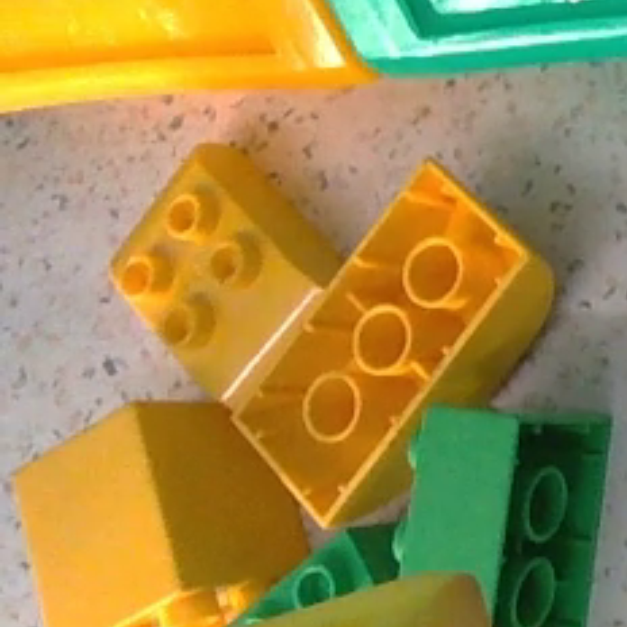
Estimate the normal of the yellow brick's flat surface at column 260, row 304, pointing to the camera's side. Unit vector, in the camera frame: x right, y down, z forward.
x=-0.67, y=-0.12, z=-0.73
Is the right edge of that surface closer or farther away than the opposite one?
closer
